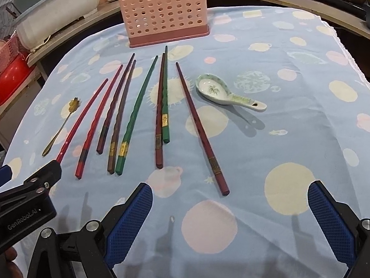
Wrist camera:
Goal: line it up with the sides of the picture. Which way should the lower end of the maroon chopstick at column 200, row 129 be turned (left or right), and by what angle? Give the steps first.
Ends: lower column 226, row 195; upper column 176, row 62
Result: turn it left by 21 degrees
